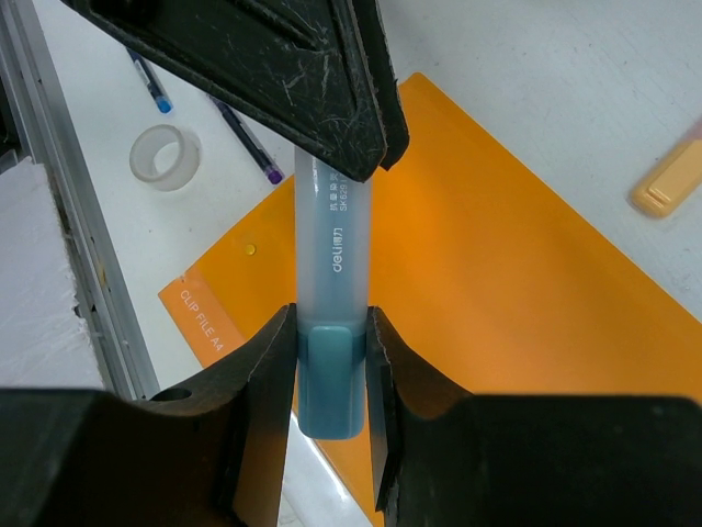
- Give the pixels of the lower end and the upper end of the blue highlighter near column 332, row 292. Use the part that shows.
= column 332, row 440 and column 332, row 148
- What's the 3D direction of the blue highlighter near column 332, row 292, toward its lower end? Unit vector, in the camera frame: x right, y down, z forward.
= x=0.00, y=1.00, z=0.03
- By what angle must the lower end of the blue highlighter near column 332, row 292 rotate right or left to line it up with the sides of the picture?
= 0°
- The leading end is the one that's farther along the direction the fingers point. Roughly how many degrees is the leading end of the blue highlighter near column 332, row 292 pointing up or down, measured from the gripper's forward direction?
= up by 42°
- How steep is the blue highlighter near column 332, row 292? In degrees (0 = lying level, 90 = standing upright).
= 14°
